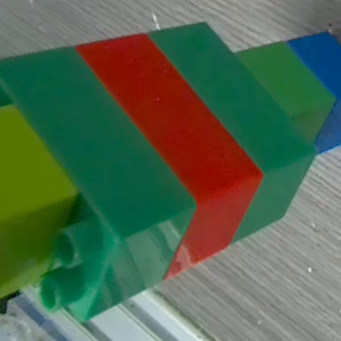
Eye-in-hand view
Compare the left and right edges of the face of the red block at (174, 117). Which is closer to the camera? Left
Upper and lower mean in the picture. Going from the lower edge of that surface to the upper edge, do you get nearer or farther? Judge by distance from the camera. Farther
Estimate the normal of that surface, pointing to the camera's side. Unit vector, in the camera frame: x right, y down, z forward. x=0.21, y=-0.58, z=-0.78
